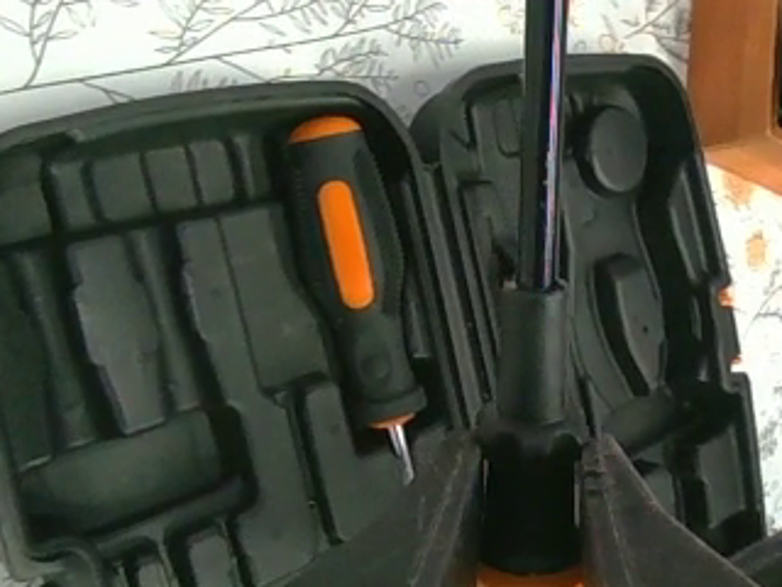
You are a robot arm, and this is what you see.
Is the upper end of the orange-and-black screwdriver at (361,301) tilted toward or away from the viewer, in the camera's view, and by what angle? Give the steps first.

Ends: upper (323,117); lower (399,481)
Axis, lower to upper (right, down, forward): x=-0.19, y=-0.97, z=-0.17
Result: Toward by 10°

